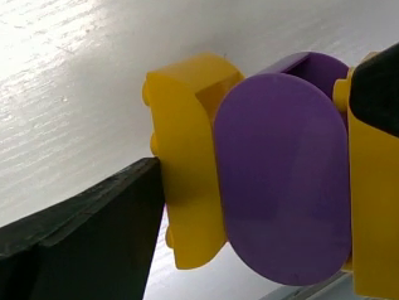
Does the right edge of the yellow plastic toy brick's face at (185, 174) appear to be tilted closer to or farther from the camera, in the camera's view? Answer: closer
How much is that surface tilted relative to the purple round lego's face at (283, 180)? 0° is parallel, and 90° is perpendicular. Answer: 1 degree
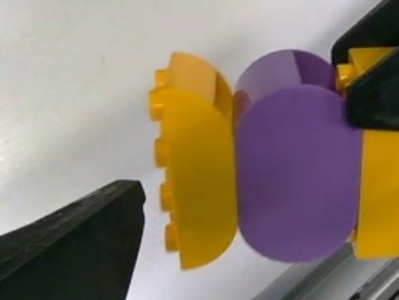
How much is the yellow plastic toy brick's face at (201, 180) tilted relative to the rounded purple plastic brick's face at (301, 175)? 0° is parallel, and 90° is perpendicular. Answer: 1 degree
